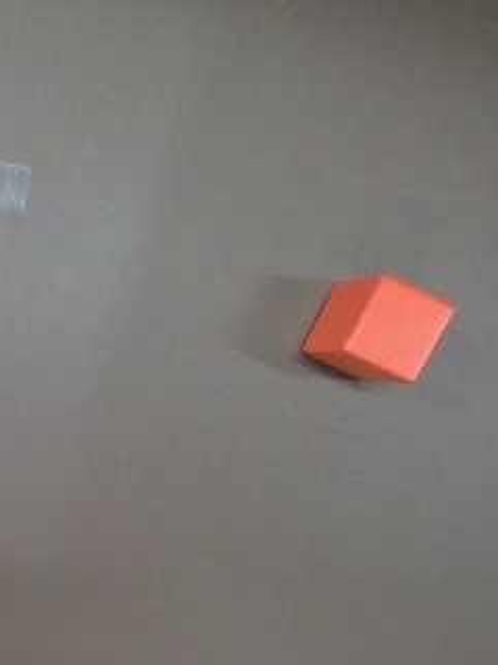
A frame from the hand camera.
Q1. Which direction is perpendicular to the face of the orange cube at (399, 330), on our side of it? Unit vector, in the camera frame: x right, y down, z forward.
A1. (0.42, 0.03, -0.91)

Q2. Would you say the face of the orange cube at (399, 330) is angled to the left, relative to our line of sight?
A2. No.

